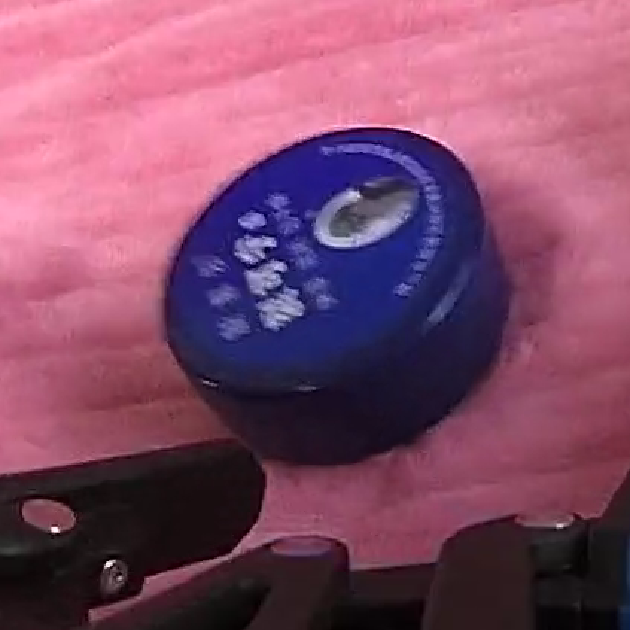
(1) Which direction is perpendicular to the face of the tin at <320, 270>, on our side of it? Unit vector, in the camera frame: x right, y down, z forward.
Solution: [-0.40, -0.57, -0.72]
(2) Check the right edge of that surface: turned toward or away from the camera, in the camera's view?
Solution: toward
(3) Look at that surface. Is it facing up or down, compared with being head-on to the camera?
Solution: up
